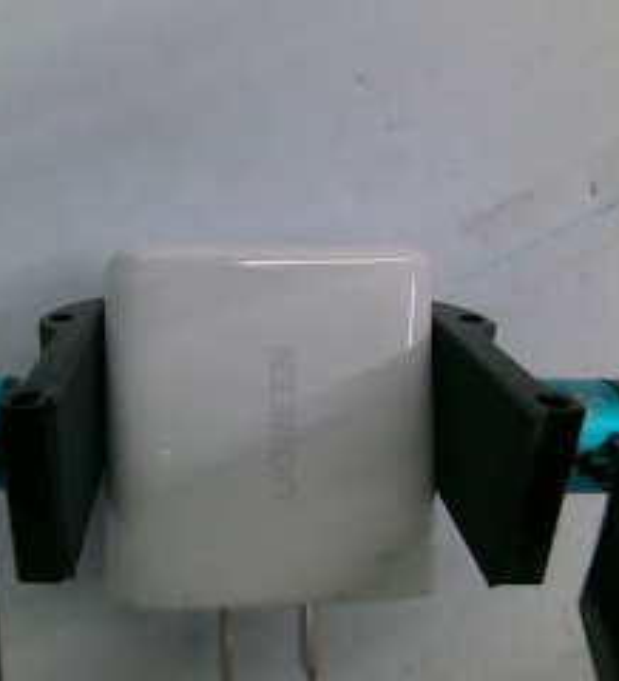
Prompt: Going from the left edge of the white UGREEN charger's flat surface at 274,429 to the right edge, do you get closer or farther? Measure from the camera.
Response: farther

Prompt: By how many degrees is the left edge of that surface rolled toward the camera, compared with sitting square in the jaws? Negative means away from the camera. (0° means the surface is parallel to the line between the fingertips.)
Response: 2

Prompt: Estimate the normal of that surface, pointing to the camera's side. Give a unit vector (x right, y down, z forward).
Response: x=0.20, y=0.02, z=-0.98

